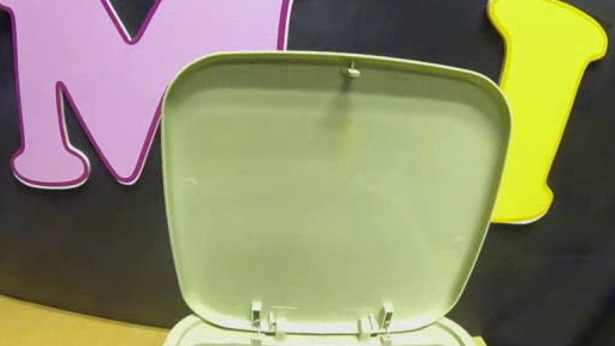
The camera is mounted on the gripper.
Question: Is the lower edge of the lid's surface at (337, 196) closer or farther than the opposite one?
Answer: farther

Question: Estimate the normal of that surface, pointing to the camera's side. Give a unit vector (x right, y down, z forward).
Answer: [0.06, 0.29, -0.96]

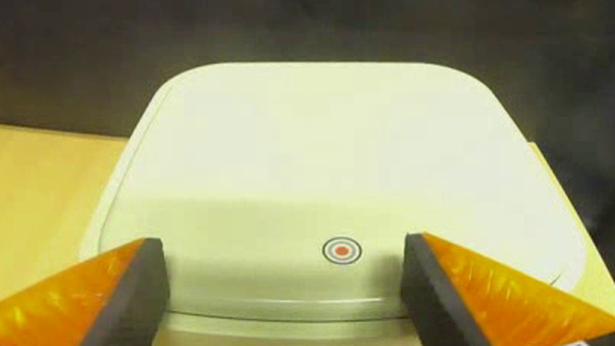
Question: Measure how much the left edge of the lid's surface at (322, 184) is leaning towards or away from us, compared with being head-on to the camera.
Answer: 3 deg towards

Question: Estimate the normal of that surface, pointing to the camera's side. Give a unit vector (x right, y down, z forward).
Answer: [0.01, -0.73, -0.68]

